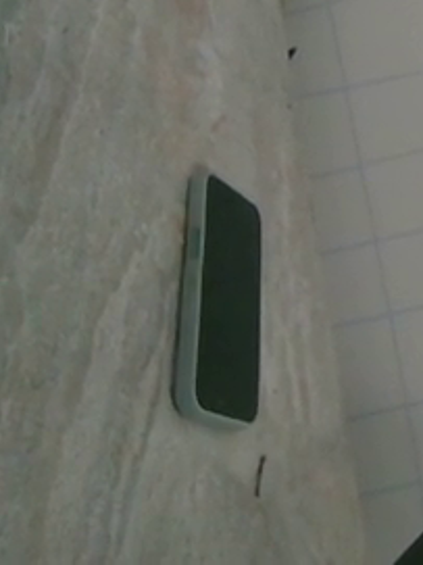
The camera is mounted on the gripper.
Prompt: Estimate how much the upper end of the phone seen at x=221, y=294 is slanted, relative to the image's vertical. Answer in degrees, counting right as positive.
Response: 3

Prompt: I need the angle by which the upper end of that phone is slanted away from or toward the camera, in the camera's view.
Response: 21° away

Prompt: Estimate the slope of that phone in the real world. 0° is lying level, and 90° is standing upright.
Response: 0°

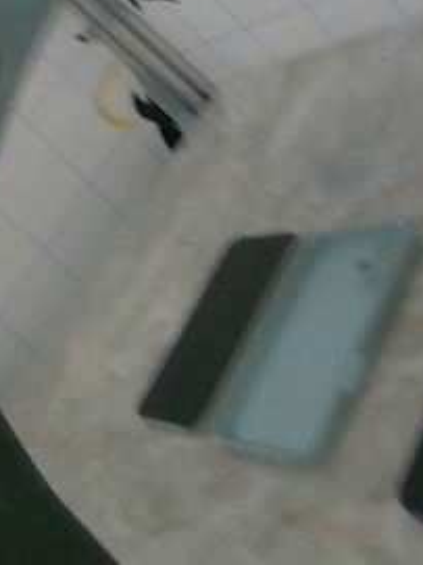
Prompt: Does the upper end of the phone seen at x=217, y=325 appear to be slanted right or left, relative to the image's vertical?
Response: right

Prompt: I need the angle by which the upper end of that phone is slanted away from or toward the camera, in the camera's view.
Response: 22° away

